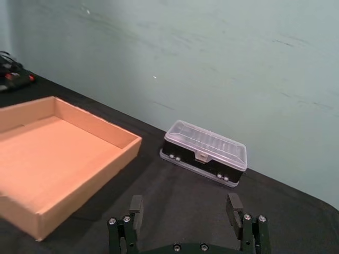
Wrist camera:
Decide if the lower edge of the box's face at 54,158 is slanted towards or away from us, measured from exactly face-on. towards
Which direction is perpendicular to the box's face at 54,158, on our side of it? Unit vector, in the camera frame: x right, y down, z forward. (0.28, -0.86, -0.43)
